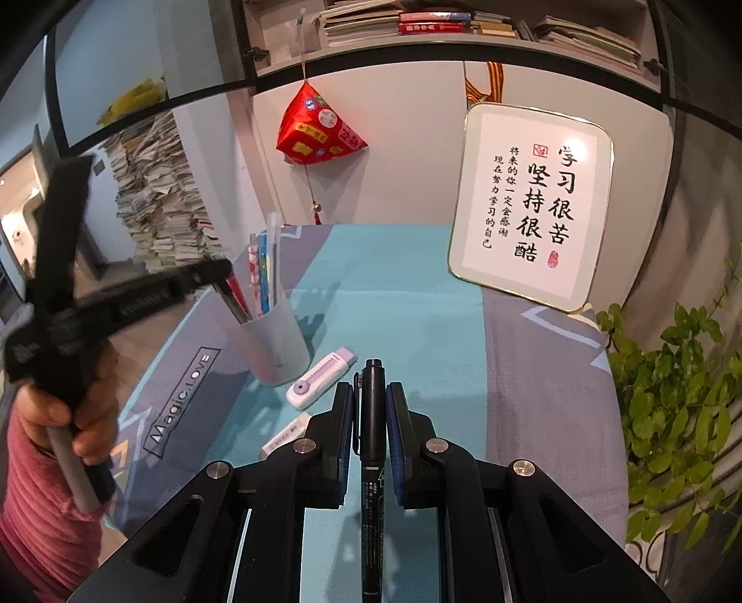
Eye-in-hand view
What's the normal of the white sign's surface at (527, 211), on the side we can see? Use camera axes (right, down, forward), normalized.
x=-0.54, y=0.24, z=-0.81
